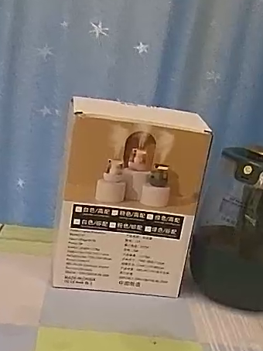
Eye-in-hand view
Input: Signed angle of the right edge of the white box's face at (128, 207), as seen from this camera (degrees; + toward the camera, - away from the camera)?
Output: -6
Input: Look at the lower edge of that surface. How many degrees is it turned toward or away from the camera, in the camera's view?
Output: Away from the camera by 16 deg
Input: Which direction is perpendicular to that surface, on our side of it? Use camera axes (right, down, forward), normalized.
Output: x=0.10, y=0.22, z=-0.97
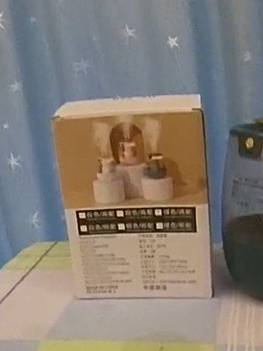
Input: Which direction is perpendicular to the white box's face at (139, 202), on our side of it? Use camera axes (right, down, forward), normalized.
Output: x=-0.13, y=0.19, z=-0.97
